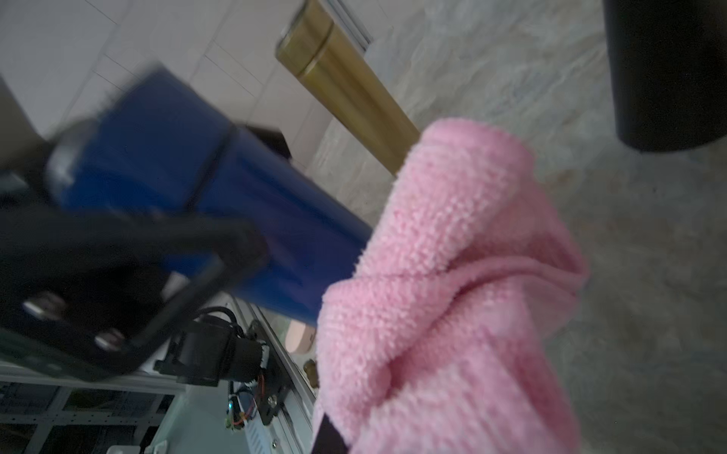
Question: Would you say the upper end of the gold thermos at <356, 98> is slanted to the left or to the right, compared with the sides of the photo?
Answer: left

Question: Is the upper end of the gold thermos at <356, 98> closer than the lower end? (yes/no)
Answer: yes

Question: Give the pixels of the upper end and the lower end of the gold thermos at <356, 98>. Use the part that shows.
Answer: <291, 21> and <408, 161>

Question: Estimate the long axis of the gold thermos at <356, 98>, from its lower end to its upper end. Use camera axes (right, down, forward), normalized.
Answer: [-0.64, -0.45, -0.62]

